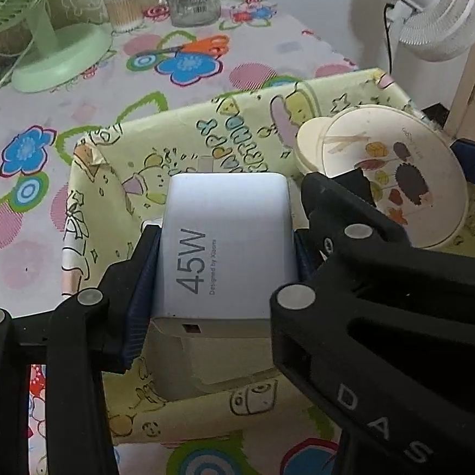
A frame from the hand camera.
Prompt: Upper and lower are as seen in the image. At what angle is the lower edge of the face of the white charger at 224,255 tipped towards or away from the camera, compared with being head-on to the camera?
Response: towards by 24 deg

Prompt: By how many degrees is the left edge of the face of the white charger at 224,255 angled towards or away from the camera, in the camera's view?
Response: away by 2 deg

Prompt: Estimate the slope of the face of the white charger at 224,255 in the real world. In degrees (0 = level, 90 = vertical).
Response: 5 deg

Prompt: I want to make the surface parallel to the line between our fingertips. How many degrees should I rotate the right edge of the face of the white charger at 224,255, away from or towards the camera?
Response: turn it away from the camera by 2 deg

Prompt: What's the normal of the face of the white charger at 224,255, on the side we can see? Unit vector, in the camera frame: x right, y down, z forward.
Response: x=0.00, y=-0.45, z=-0.89

